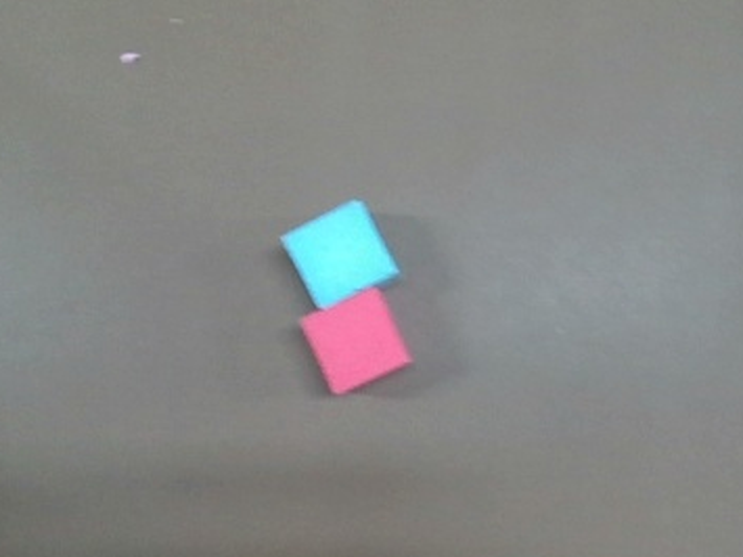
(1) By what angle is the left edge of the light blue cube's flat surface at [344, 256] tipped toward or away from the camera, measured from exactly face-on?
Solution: 8 degrees away
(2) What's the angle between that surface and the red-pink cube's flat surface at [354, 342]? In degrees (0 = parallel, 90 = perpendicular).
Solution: 1 degree
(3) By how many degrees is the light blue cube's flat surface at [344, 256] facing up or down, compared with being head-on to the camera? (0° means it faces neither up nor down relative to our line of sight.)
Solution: 6 degrees up
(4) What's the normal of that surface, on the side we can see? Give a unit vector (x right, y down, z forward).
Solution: x=-0.10, y=-0.08, z=-0.99
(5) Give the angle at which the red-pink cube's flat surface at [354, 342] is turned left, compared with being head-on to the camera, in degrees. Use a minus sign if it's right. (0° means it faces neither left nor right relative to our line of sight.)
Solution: 7
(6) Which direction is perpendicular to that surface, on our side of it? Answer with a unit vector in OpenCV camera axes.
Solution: x=-0.11, y=-0.08, z=-0.99
